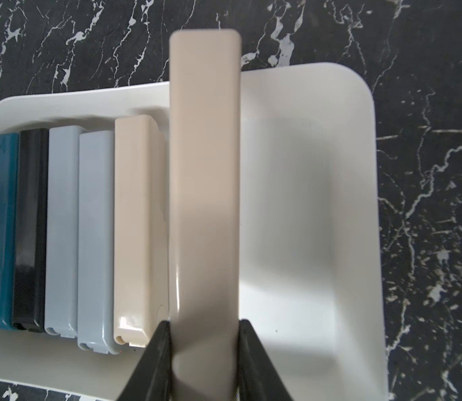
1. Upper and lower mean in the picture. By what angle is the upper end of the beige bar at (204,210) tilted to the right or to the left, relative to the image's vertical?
0 deg
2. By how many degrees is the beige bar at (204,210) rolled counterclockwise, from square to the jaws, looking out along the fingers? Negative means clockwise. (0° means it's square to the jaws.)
1
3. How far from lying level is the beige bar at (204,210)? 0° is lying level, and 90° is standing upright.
6 deg
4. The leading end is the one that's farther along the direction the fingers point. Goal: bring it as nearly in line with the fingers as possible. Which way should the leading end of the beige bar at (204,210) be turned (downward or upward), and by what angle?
Turn it down by 62 deg
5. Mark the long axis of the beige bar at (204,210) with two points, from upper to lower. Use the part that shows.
(204,29) and (205,400)
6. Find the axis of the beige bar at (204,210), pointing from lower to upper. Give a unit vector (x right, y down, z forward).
(-0.01, -1.00, 0.03)
